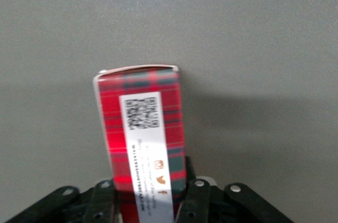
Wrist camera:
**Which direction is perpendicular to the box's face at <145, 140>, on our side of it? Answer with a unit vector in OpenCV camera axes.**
(-0.05, 0.30, -0.95)

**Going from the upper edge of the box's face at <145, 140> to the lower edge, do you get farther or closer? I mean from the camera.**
farther

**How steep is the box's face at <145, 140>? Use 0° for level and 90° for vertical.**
2 degrees

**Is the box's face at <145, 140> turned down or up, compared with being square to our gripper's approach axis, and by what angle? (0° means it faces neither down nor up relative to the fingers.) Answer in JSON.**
{"direction": "down", "degrees": 4}

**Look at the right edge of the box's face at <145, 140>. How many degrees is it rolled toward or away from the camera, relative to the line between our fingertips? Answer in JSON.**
{"direction": "toward", "degrees": 3}

